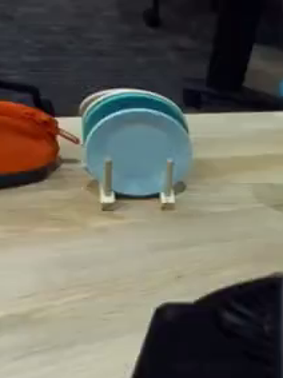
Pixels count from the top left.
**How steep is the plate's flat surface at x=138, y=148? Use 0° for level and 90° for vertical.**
80°.

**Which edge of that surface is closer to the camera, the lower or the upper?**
The upper edge.

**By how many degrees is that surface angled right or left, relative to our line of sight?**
8° right.

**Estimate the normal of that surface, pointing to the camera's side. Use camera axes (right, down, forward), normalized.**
(0.12, 0.64, -0.76)

